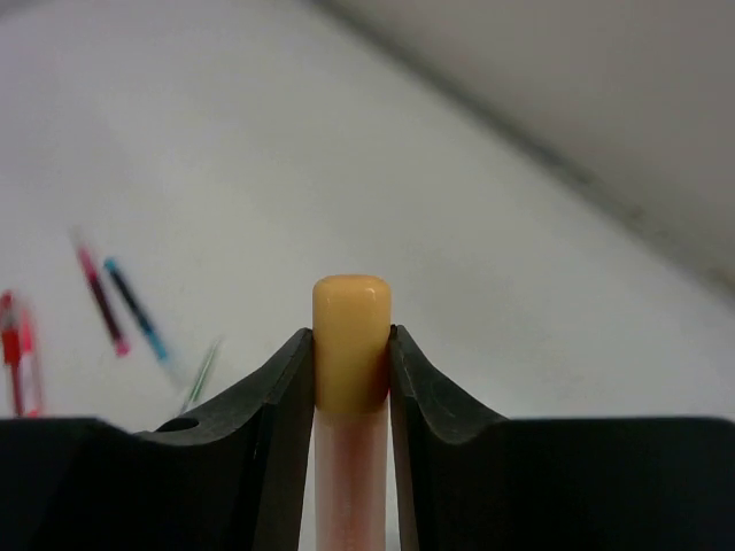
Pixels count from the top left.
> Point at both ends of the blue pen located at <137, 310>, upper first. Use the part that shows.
<106, 259> and <166, 360>
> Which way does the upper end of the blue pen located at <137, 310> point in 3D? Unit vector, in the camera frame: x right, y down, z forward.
[-0.62, -0.71, 0.35]
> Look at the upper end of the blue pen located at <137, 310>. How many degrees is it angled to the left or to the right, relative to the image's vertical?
left by 31 deg
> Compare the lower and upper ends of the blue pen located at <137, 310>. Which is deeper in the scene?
upper
